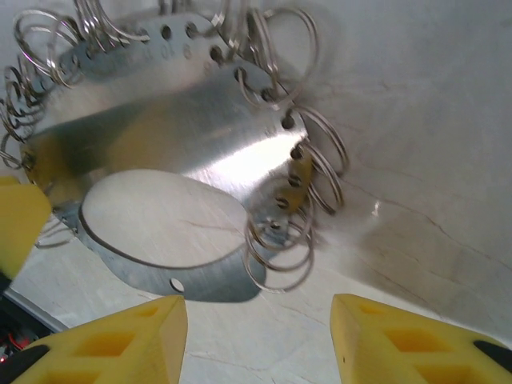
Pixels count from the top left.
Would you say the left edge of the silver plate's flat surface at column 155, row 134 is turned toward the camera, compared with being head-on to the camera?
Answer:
No
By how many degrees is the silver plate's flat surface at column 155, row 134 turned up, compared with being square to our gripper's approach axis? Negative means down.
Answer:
-1
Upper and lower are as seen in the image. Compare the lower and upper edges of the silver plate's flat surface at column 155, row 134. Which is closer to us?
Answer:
Upper
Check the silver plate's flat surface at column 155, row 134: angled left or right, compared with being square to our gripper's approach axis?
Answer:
Left
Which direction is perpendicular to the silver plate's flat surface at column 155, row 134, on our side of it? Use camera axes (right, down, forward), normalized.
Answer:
(-0.48, 0.40, -0.78)
